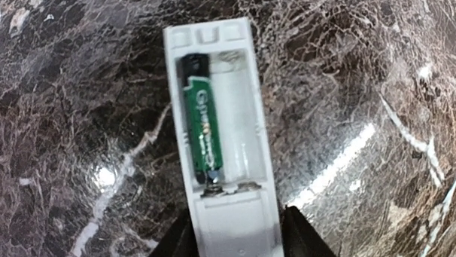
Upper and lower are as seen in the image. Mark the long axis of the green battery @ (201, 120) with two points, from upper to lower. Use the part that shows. (193, 53) and (210, 187)
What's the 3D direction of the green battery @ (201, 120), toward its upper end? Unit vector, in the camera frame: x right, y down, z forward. x=-0.14, y=-0.99, z=0.01
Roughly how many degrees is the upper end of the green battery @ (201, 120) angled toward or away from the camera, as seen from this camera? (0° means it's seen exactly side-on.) 3 deg away
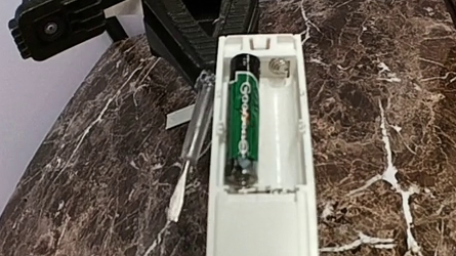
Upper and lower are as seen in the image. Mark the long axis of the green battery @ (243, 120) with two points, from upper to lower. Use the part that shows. (244, 53) and (242, 187)
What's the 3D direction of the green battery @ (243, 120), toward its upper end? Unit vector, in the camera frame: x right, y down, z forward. x=0.03, y=-0.87, z=0.49
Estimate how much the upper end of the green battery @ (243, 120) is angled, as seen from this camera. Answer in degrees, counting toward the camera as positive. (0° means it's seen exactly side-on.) -32
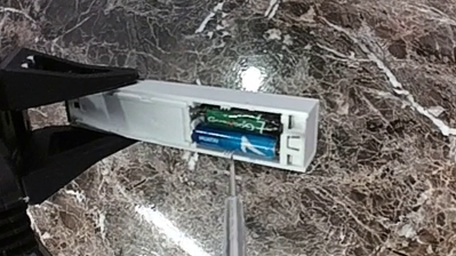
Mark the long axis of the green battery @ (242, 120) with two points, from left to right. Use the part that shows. (204, 114) and (280, 127)
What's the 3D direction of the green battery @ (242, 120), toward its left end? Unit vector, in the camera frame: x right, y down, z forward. x=-0.91, y=-0.16, z=0.39
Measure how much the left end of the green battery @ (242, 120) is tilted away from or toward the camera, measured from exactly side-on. 21 deg away
